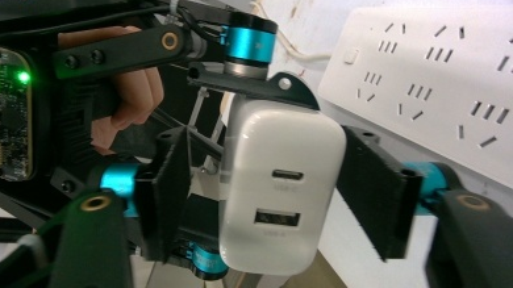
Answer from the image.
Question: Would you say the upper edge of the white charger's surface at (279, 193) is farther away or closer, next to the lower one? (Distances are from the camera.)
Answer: Closer

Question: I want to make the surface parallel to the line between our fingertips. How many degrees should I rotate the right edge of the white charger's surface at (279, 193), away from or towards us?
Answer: Turn it away from us by 1°

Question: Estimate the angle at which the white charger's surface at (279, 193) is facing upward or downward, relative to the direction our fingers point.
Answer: Up by 3°

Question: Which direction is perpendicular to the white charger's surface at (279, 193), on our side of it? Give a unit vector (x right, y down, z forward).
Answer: [0.07, 0.30, -0.95]

